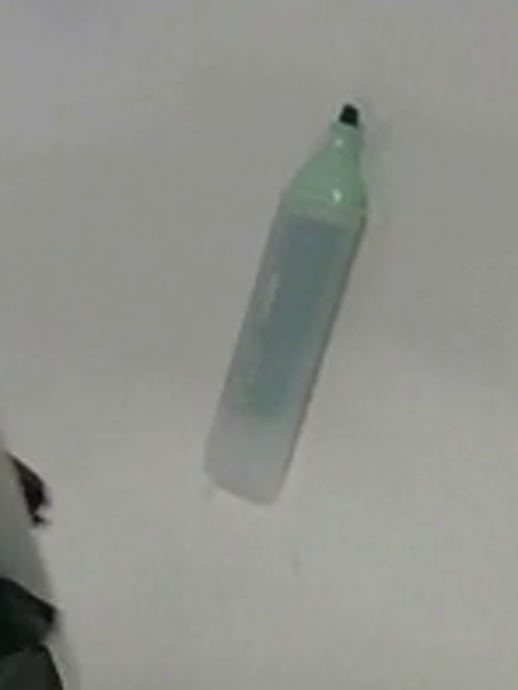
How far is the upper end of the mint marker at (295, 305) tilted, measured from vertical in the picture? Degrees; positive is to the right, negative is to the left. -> 17
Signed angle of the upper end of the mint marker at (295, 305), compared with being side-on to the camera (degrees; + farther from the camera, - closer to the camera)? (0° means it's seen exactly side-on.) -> -4
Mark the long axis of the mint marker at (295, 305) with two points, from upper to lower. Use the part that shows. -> (354, 107) and (237, 496)
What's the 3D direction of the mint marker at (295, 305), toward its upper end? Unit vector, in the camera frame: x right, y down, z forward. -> [0.28, -0.95, -0.10]
